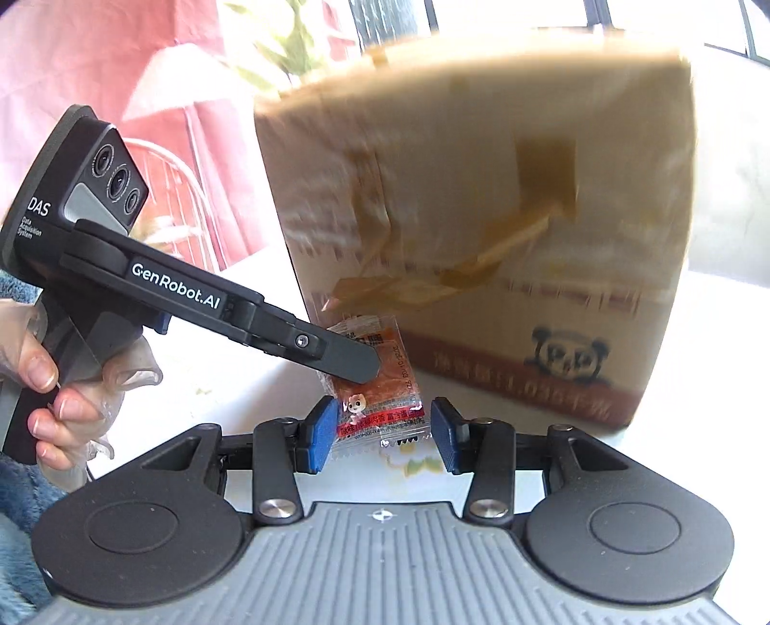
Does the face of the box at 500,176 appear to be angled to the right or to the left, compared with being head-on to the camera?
Left

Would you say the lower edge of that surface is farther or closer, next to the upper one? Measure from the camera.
Farther

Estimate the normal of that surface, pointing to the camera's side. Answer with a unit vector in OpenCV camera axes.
[-0.59, 0.53, -0.62]

